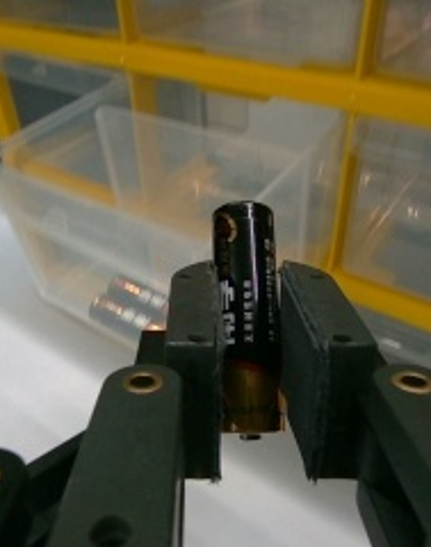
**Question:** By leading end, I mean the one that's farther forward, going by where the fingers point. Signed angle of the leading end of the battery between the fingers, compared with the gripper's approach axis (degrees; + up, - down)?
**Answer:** 58

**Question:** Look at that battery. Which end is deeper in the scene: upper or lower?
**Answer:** the upper end

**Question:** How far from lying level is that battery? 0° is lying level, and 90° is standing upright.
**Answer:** 36 deg

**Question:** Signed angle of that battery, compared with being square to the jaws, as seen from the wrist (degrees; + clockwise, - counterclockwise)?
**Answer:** -2

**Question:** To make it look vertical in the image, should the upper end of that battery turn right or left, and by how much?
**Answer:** turn it 2 deg right

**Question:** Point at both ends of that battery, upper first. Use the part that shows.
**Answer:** <244, 201> and <254, 436>

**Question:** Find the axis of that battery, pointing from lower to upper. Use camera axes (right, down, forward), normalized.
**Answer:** x=-0.03, y=-0.97, z=0.24

